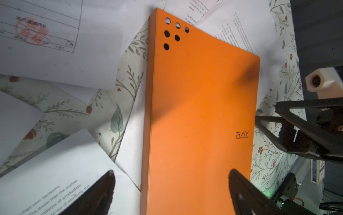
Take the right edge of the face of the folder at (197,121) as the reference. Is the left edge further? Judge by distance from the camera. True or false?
False.
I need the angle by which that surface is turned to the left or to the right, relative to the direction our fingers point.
Right by 30 deg.
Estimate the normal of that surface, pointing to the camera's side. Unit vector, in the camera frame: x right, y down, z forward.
[0.47, 0.05, -0.88]
